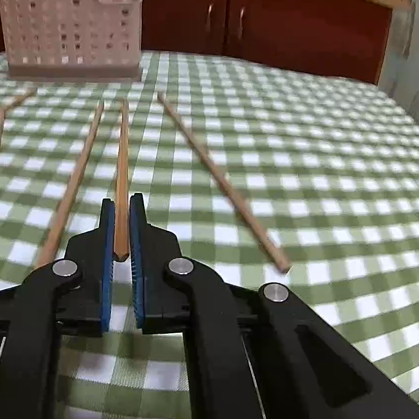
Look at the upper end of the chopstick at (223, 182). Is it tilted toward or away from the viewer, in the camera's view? Away from the viewer.
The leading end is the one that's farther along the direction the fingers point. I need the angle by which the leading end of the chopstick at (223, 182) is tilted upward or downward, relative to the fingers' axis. Upward by 14 degrees.
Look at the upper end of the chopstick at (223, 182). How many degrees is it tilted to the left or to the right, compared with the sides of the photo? To the left by 36 degrees.
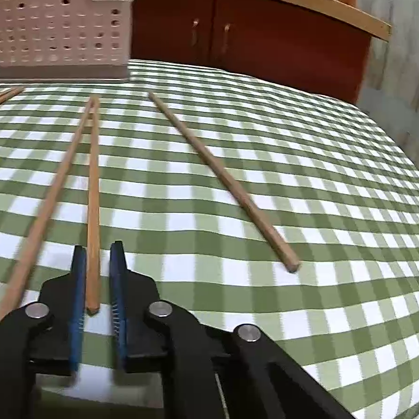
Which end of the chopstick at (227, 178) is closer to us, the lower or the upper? The lower end.
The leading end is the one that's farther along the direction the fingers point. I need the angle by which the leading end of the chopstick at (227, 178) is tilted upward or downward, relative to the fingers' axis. Upward by 22 degrees.
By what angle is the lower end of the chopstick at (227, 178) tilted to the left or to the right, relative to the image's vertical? To the right by 40 degrees.
